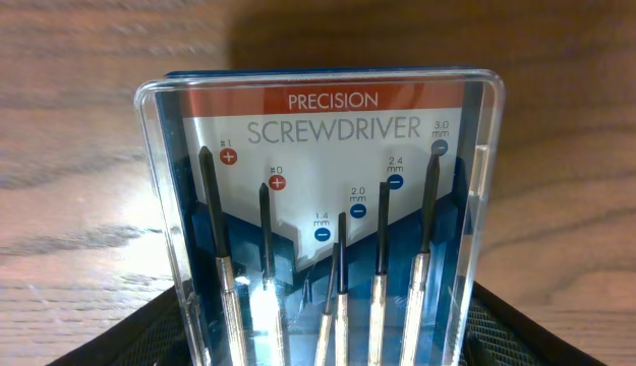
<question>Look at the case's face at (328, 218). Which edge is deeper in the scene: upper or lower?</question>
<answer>Lower</answer>
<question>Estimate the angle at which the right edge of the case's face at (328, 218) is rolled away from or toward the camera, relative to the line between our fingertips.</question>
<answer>0°</answer>
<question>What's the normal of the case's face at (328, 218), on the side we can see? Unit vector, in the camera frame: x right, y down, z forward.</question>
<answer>x=-0.01, y=0.31, z=-0.95</answer>
